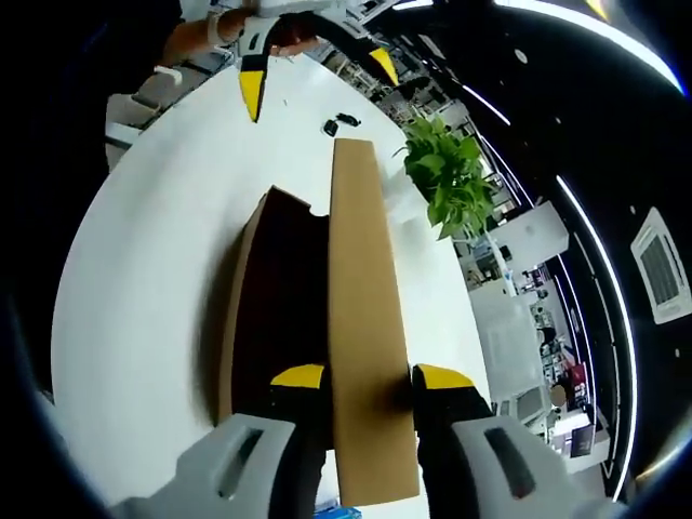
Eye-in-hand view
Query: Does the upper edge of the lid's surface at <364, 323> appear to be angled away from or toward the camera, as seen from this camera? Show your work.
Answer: Normal (right, down, forward): [0.07, -0.57, -0.82]
Result: away from the camera
